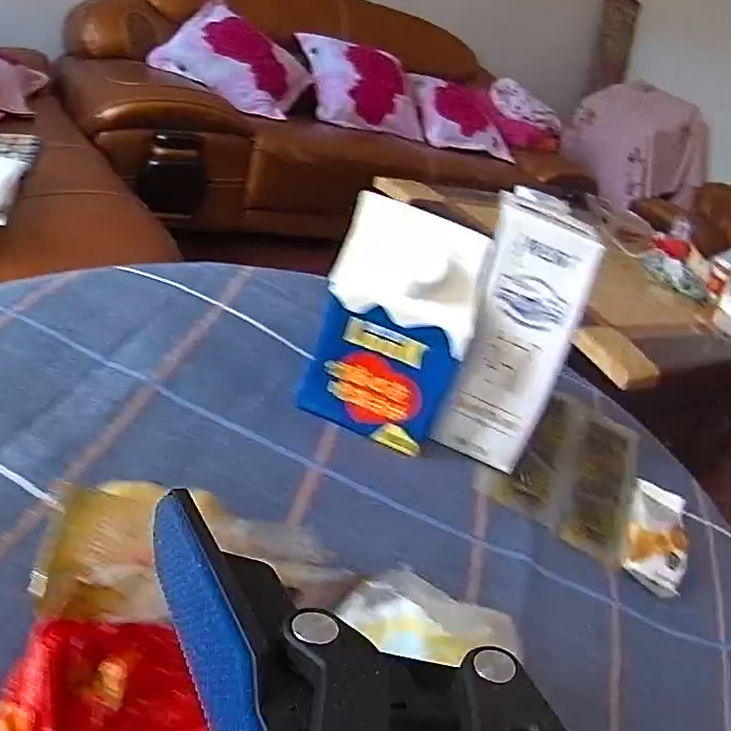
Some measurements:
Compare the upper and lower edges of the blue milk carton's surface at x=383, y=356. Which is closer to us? Upper.
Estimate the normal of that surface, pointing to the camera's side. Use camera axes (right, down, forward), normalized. x=-0.13, y=0.43, z=-0.89
